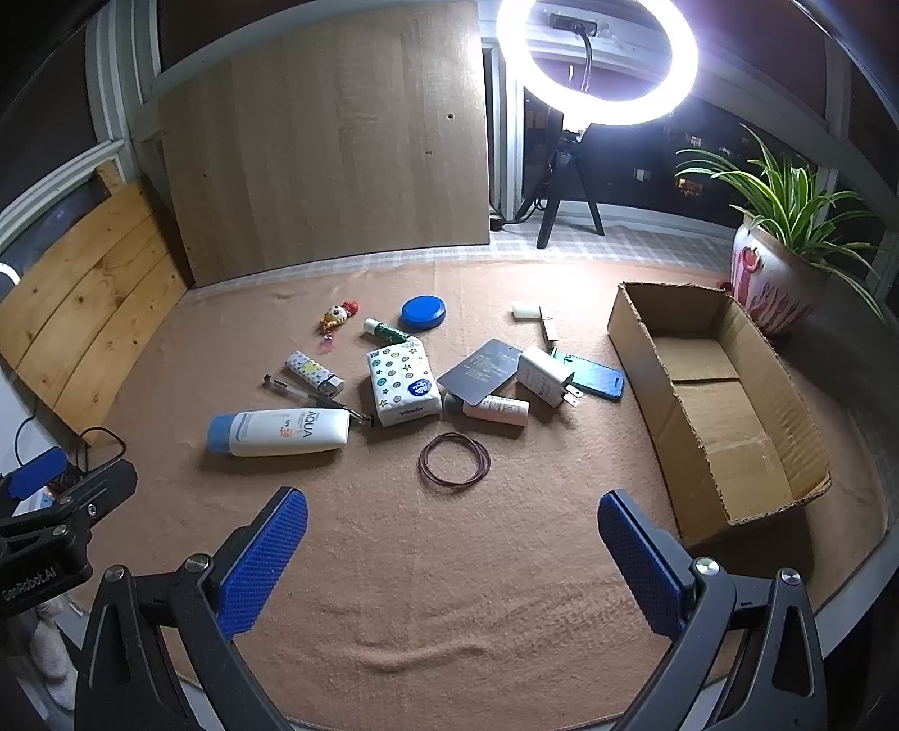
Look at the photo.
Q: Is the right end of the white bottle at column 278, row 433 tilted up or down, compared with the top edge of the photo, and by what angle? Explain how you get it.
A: Ends: right column 350, row 427; left column 206, row 437
Result: 4 deg up.
